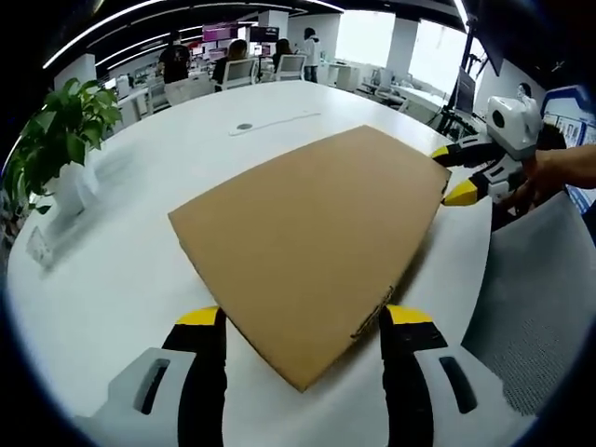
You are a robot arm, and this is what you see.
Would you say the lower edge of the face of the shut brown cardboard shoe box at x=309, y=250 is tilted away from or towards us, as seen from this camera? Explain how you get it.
Normal (right, down, forward): (0.05, -0.62, -0.78)
Result: Towards us.

